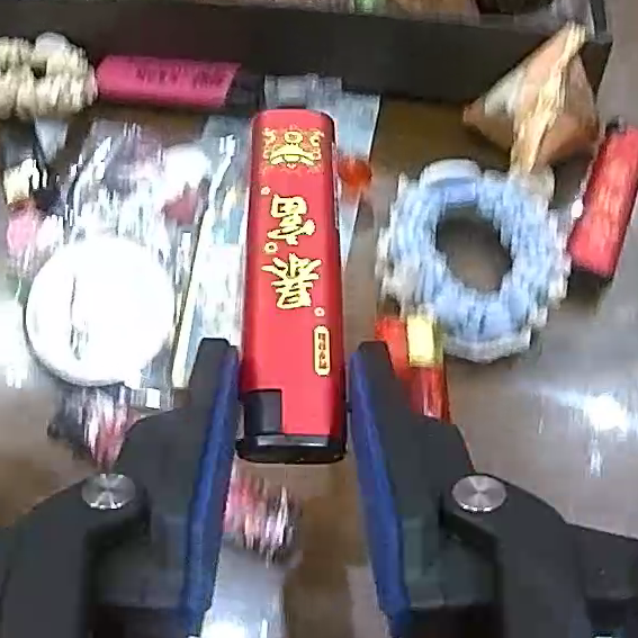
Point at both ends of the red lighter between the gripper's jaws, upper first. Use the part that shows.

column 295, row 108 and column 288, row 462

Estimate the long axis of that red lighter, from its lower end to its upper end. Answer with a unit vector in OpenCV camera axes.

[0.00, -0.91, 0.41]

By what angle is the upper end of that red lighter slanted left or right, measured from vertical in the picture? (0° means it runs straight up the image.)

1 degree right

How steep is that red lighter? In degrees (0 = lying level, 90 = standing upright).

7 degrees

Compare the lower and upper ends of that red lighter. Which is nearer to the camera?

lower

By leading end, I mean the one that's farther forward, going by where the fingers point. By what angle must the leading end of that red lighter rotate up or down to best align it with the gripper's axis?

turn it 39 degrees down

